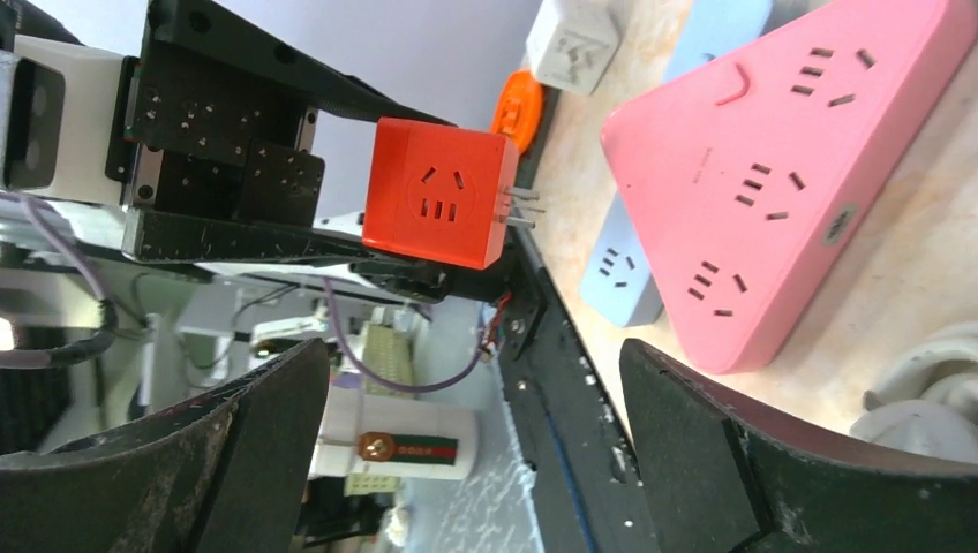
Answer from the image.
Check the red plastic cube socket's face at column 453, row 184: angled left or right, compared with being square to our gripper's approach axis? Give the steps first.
Normal (right, down, forward): [-0.23, 0.11, -0.97]
Fingers: [0.00, -0.76, 0.65]
Result: Left

